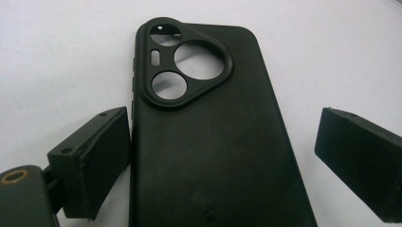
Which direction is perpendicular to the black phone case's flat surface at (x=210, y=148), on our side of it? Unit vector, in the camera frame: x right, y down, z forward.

x=0.12, y=-0.43, z=-0.89

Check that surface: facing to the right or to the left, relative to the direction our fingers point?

right

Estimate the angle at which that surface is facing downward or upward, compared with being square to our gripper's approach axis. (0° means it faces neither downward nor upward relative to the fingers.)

up by 43 degrees

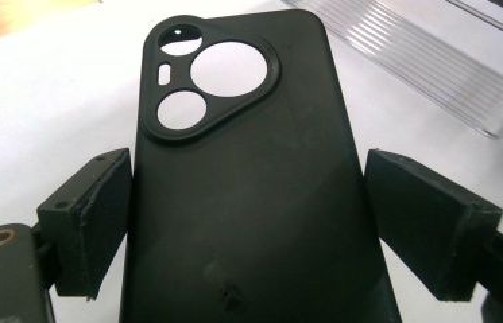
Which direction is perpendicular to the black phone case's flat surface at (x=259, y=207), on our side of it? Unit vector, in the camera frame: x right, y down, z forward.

x=0.04, y=-0.37, z=-0.93

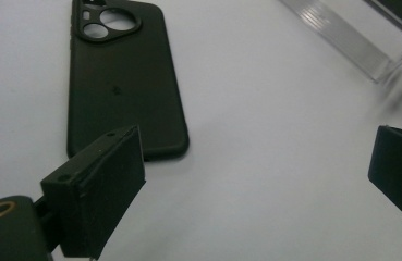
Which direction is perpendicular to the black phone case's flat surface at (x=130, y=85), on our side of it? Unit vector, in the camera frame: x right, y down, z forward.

x=0.22, y=-0.47, z=-0.86

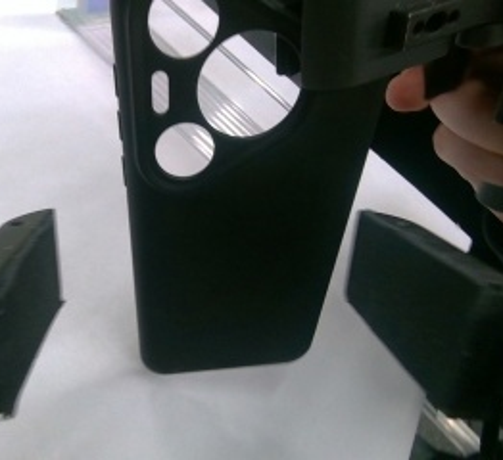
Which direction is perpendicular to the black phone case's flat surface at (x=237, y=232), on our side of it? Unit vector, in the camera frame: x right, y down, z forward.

x=0.25, y=0.59, z=-0.77

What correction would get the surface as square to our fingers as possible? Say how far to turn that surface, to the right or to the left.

turn it left by 5 degrees

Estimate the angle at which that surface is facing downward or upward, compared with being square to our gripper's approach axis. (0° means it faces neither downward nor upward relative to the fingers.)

down by 19 degrees

